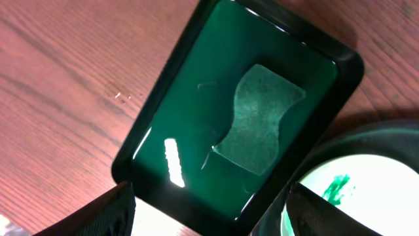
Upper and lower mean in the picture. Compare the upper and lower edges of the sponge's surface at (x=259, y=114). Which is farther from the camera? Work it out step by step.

Normal (right, down, forward): [-0.15, 0.21, -0.96]
Result: Lower

